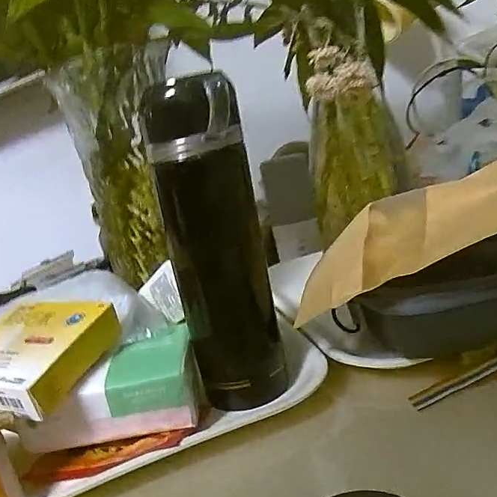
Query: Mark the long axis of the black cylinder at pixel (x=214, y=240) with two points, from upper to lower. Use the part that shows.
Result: (x=185, y=75) and (x=251, y=408)
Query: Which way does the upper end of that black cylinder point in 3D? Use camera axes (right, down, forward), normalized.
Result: (-0.18, -0.95, -0.26)
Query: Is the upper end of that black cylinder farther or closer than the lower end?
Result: Closer
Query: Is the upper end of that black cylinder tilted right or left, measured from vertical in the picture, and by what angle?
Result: 11 degrees left
